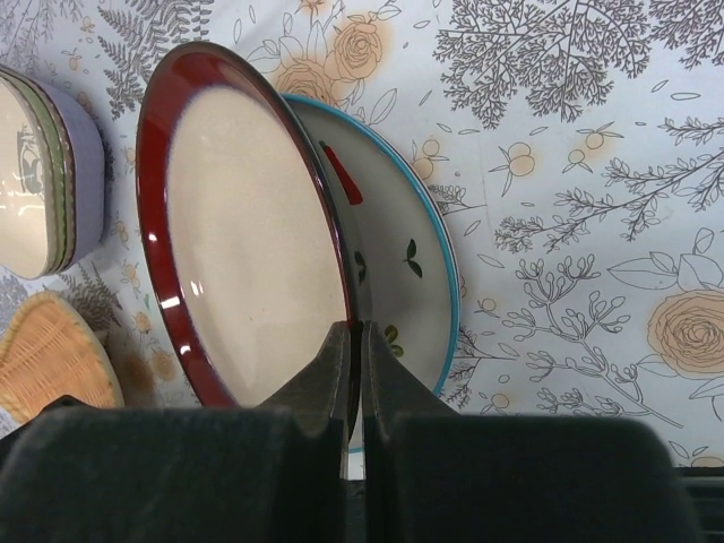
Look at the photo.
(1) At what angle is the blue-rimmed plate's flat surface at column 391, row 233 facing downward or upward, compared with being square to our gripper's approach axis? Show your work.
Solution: Normal (right, down, forward): (-0.44, 0.34, -0.83)
Fingers: (0.01, -0.76, 0.65)
Result: upward by 27°
